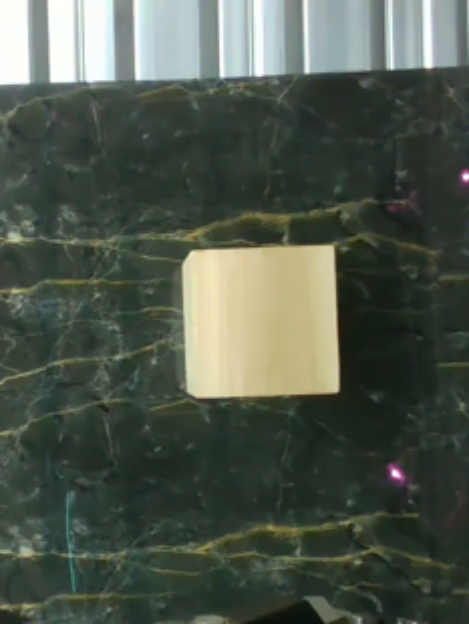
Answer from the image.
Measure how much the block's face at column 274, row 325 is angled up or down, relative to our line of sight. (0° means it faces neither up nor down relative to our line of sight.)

Up by 3 deg

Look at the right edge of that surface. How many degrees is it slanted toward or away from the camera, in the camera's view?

Away from the camera by 7 deg

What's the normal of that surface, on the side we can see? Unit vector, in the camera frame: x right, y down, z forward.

(0.08, -0.06, -0.99)

